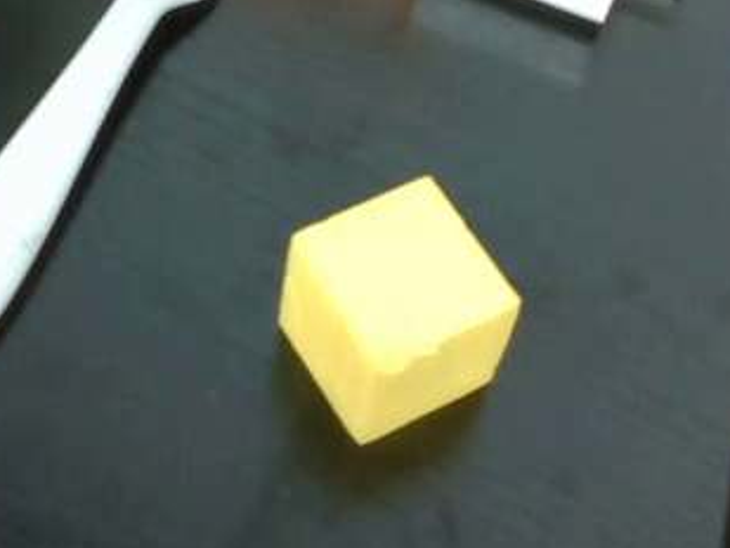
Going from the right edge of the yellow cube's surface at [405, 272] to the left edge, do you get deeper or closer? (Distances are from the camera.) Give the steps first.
Normal (right, down, forward): [0.13, -0.49, -0.86]
Result: Closer
